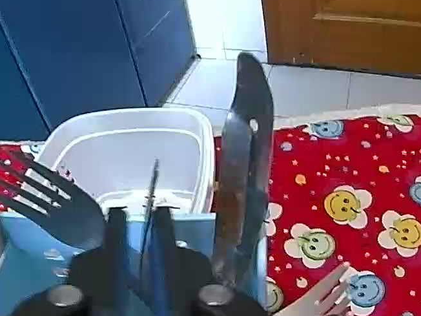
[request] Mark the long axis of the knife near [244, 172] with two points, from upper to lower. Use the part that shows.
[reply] [251, 52] and [229, 290]
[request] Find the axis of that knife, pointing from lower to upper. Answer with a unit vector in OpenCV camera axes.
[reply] [0.04, -0.90, -0.43]
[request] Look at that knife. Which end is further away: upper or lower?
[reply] The lower end
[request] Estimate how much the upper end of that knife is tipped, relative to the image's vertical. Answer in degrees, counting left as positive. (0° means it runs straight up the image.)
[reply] -5
